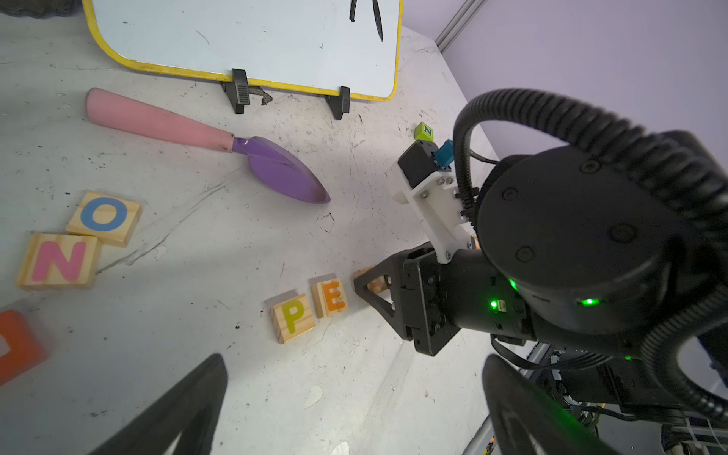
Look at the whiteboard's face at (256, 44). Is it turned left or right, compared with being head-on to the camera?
Right

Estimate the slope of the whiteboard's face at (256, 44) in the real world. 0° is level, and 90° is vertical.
38°

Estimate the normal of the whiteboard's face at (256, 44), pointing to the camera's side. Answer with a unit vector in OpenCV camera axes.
[0.64, 0.25, -0.73]

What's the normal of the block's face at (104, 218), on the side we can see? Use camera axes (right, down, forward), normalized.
[0.54, -0.40, -0.75]

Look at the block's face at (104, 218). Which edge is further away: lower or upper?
Upper

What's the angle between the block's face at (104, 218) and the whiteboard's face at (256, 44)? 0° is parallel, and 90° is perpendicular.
38°

